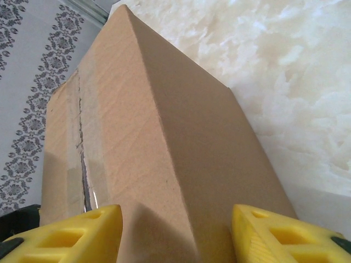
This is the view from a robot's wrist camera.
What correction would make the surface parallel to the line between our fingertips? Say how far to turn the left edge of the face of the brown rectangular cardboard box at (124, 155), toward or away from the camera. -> Turn it 42° toward the camera.
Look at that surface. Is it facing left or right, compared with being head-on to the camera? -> Left.
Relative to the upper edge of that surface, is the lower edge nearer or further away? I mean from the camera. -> Nearer.
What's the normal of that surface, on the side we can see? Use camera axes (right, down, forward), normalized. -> (-0.66, -0.22, -0.71)
